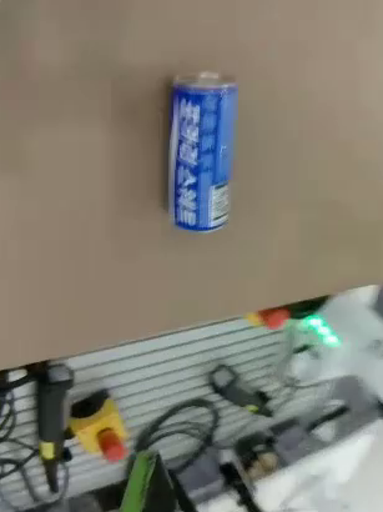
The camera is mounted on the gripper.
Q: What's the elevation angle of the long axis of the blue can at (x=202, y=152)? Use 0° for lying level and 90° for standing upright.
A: 1°
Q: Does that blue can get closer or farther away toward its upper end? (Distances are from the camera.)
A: closer
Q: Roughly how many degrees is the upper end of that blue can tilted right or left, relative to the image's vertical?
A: right by 3°
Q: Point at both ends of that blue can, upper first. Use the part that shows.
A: (x=207, y=72) and (x=200, y=231)
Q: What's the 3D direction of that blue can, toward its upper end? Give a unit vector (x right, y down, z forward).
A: (0.01, -0.85, -0.53)
